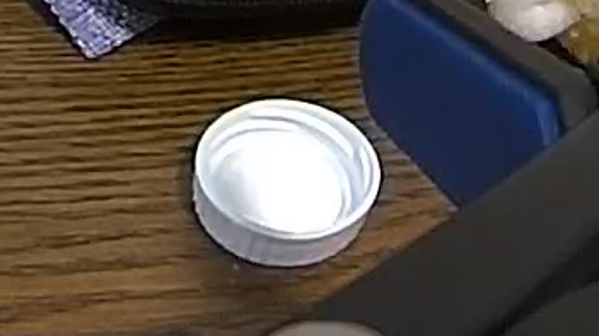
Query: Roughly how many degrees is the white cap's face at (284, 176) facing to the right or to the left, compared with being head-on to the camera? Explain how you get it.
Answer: Normal (right, down, forward): [0.19, -0.63, -0.75]
Result: 14 deg to the right
